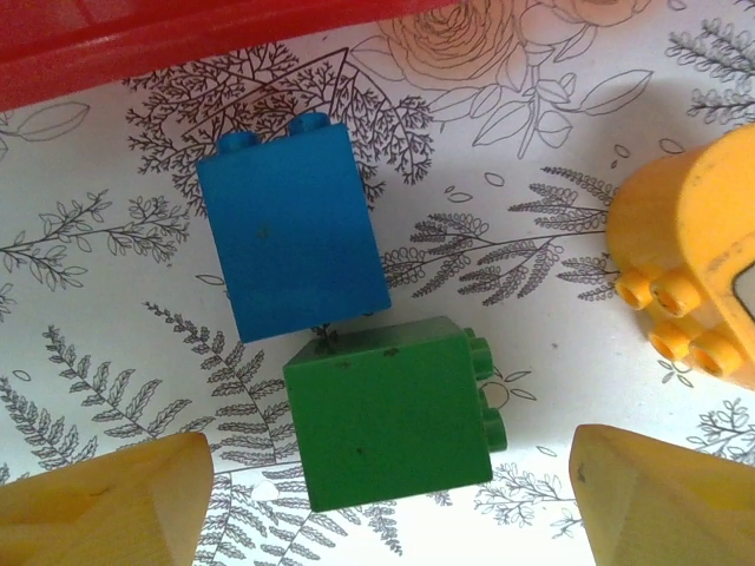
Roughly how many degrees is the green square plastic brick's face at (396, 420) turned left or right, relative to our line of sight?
0°
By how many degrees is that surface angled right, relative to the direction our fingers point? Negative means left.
-1
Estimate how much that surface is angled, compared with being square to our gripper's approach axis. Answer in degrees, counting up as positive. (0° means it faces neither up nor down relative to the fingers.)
24
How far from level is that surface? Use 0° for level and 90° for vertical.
1°
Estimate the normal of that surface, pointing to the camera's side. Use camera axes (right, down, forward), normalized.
(-0.04, 0.03, -1.00)
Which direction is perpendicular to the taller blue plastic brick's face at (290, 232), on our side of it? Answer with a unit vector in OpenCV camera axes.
(-0.03, 0.04, -1.00)
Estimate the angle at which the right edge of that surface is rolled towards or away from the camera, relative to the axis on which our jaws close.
towards by 1°
